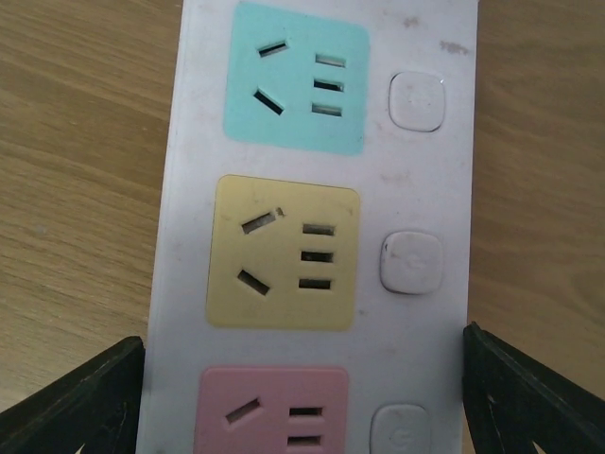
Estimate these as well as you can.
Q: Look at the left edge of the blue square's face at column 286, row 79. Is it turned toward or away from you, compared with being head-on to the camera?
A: toward
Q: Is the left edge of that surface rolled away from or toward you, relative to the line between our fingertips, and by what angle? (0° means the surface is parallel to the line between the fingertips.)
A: 10° toward
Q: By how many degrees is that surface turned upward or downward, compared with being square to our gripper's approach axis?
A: 32° up
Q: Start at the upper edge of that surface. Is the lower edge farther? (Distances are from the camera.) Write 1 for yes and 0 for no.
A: 0
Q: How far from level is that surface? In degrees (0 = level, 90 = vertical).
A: 6°
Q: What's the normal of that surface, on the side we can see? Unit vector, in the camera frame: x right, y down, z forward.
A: x=0.17, y=-0.10, z=-0.98
